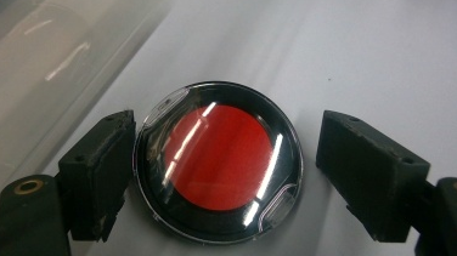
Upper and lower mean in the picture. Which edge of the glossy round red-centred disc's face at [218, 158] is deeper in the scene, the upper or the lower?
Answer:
the upper edge
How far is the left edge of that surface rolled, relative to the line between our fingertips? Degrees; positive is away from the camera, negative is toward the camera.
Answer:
-1
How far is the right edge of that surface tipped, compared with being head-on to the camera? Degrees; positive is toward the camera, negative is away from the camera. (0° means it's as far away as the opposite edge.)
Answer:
-4
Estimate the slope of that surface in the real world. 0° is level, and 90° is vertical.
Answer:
2°
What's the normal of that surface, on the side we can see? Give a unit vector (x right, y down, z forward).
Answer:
x=0.10, y=-0.38, z=-0.92
